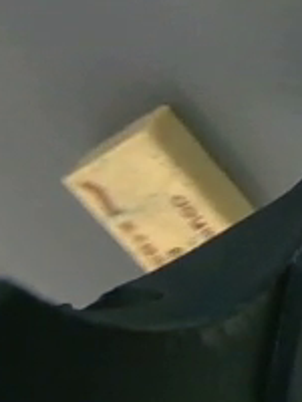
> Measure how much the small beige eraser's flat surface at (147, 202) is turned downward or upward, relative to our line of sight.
33 degrees down
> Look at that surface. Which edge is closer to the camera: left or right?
Right
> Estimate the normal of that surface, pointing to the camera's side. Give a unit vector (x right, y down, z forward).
x=-0.33, y=0.52, z=-0.79
